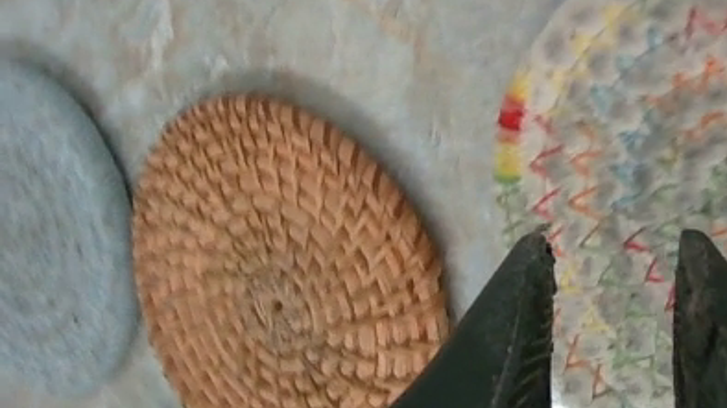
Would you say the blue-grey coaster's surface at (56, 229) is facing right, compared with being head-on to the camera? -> No
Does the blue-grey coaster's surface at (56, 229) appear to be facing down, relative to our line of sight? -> Yes
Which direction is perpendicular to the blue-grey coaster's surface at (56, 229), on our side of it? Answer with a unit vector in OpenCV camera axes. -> (-0.65, 0.33, -0.68)
